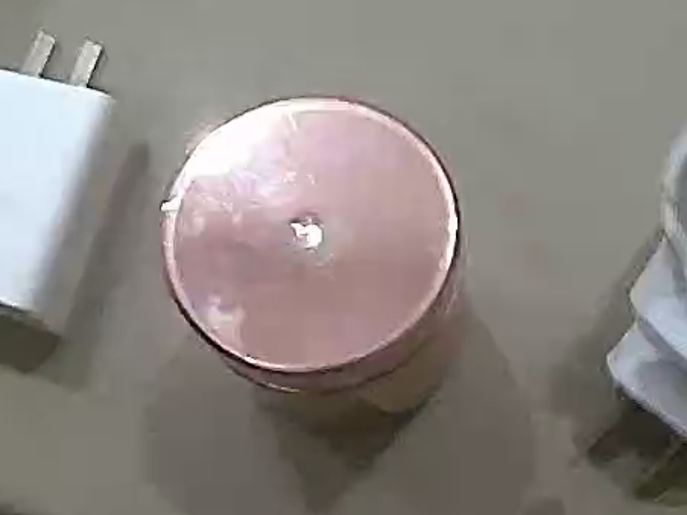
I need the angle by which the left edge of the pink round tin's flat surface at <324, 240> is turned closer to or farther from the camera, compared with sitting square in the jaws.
farther from the camera by 10°

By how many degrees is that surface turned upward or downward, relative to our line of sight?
upward by 16°

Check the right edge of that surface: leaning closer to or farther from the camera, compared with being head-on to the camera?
closer to the camera

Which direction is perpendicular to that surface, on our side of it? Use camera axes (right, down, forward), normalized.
x=-0.14, y=-0.25, z=-0.96

